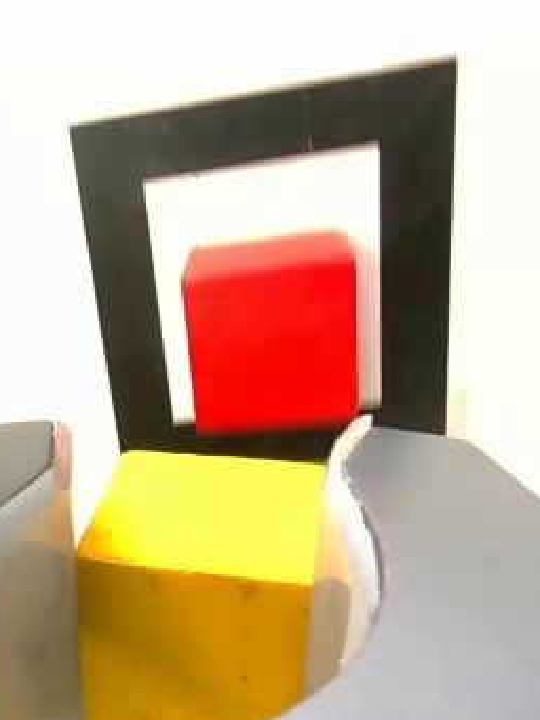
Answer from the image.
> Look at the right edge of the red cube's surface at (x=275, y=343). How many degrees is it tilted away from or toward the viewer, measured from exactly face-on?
Away from the viewer by 3°.
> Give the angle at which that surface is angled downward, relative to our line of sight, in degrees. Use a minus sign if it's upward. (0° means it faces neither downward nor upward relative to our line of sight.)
12
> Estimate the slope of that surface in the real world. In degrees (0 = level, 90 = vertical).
5°.
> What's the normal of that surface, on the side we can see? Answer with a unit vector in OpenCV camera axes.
x=0.04, y=0.23, z=-0.97
